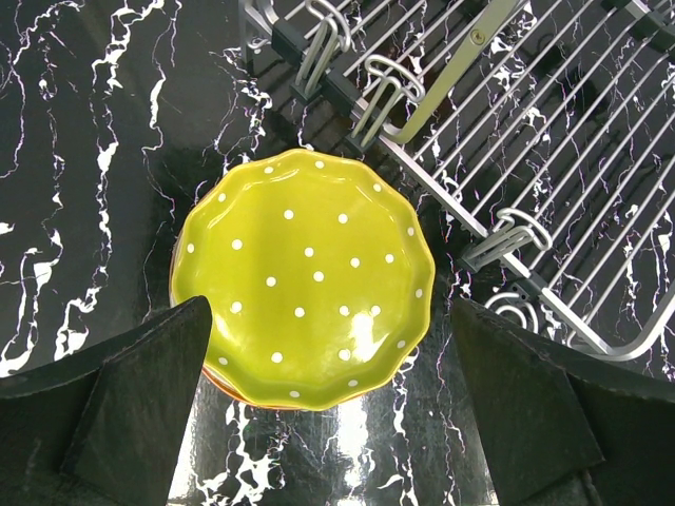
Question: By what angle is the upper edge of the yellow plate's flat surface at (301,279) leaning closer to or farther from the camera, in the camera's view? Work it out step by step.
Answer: Normal (right, down, forward): (0.15, -0.14, -0.98)
Result: 4° farther

